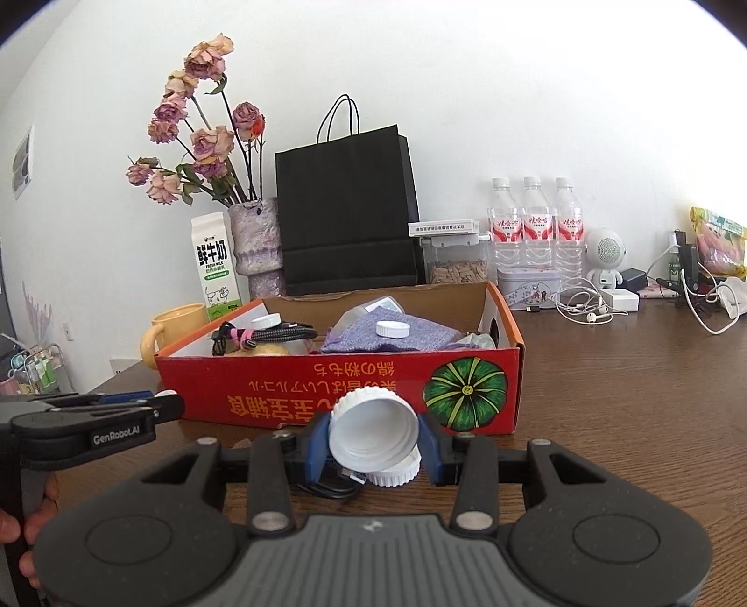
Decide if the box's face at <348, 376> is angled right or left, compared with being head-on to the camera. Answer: Left.
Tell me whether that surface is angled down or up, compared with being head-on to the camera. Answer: Down.
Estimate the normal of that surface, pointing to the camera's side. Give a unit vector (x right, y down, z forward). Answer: (-0.21, 0.29, -0.93)
